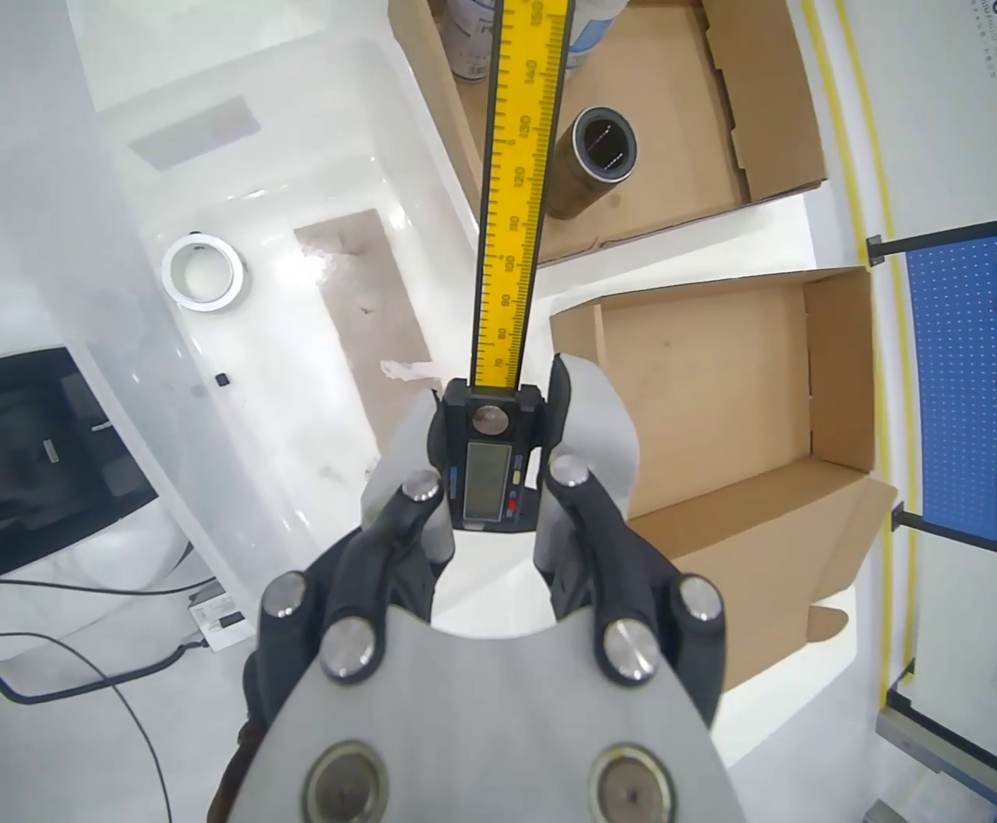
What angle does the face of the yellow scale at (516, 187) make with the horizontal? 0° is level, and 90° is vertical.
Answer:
30 deg
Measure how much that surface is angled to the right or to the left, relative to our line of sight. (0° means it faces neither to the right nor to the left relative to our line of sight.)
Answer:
4 deg right
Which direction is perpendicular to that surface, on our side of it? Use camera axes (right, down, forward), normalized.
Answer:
x=0.03, y=0.57, z=-0.82
